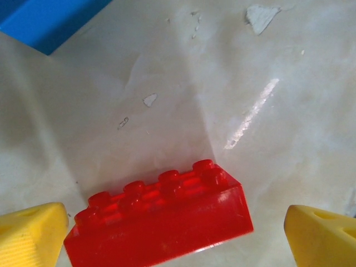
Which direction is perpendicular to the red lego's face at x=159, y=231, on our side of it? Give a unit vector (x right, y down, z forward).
[0.11, 0.02, -0.99]
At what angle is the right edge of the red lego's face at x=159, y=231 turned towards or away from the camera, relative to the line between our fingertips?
away from the camera by 6°
